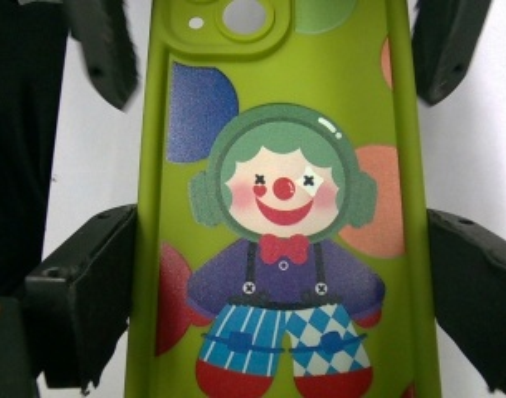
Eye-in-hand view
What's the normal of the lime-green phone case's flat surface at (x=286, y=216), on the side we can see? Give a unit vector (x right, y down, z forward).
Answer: (0.02, -0.19, -0.98)
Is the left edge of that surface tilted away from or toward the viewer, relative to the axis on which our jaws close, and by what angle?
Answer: 1° away
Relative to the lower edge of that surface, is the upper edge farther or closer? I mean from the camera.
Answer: Farther
